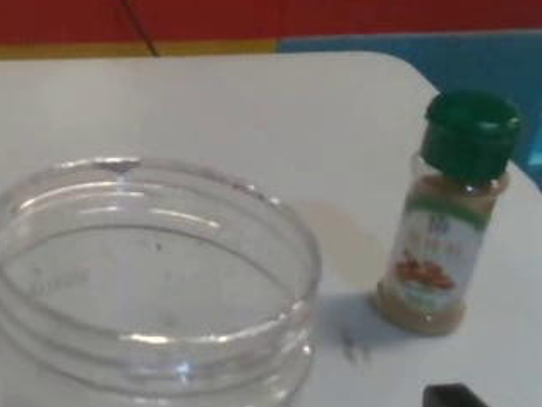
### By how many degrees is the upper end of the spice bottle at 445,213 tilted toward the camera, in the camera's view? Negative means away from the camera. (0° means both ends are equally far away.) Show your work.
Ends: upper 478,92; lower 413,331
Axis, lower to upper (right, down, forward): (0.14, -0.87, -0.47)
Result: 27

